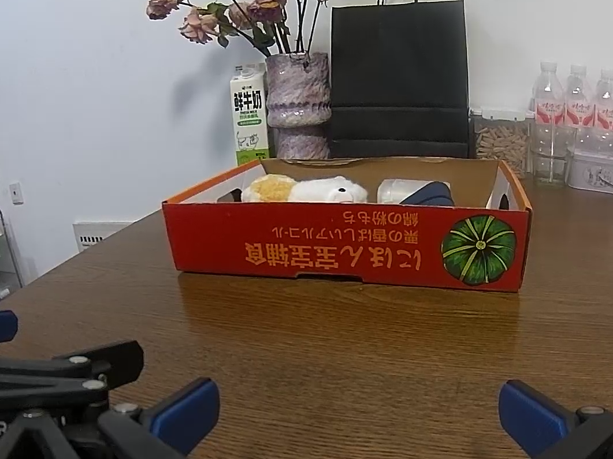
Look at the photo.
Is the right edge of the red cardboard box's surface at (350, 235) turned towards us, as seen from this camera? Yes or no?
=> yes
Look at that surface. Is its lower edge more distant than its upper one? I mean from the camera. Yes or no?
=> yes
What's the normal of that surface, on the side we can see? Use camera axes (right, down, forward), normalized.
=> [-0.32, 0.38, -0.87]
